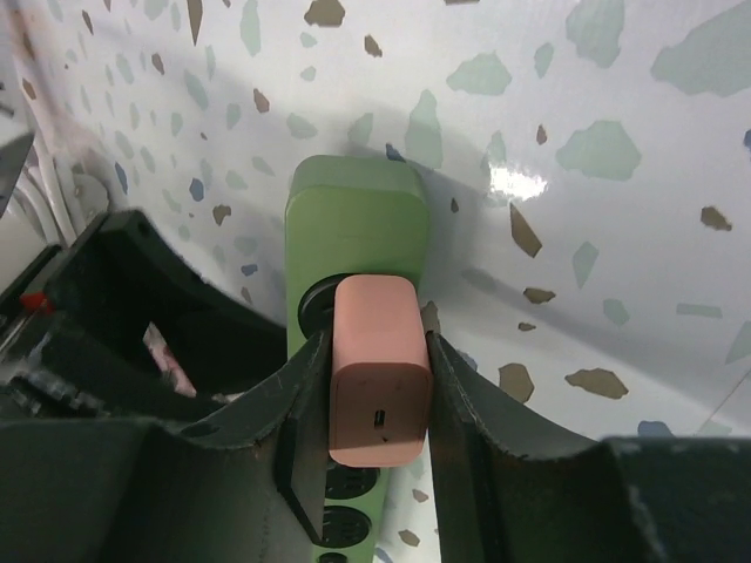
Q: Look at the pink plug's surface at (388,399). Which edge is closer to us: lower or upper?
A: upper
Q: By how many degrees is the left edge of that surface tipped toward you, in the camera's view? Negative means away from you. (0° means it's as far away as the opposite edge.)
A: 2
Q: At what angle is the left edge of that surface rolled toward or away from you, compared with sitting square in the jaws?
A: 1 deg toward
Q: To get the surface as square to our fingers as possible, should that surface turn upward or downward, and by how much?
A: turn it 19 deg down
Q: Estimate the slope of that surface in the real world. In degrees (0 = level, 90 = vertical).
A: 38 deg
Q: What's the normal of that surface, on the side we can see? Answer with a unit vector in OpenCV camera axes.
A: x=0.00, y=0.50, z=-0.87
